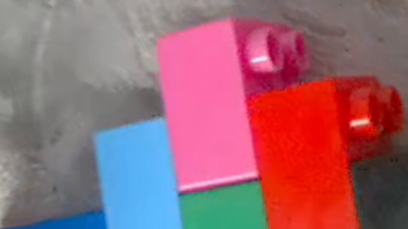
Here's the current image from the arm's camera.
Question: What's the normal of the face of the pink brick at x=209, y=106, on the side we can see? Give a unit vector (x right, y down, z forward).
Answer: [-0.51, -0.01, -0.86]

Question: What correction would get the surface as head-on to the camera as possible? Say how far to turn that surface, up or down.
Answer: Turn it down by 1 degree.

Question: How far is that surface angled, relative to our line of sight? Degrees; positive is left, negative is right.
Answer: 30

